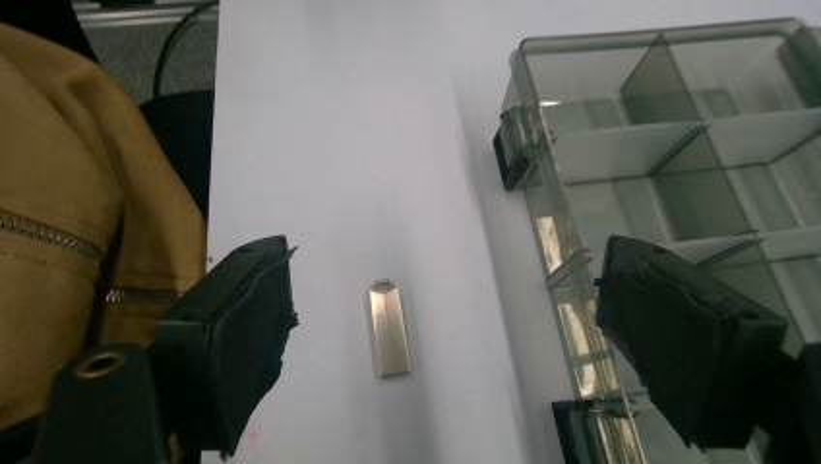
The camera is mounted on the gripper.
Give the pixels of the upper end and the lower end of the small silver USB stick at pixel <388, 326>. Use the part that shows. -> <383, 279> and <392, 374>
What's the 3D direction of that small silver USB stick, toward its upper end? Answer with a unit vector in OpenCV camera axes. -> [-0.11, -0.93, 0.34]
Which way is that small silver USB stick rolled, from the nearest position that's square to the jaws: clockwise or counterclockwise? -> counterclockwise
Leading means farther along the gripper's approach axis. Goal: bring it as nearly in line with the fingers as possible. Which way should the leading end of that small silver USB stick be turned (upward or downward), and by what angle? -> turn it 52° downward
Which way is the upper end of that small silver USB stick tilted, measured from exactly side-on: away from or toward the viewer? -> away from the viewer
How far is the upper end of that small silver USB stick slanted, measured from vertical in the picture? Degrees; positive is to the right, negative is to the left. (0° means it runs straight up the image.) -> -5
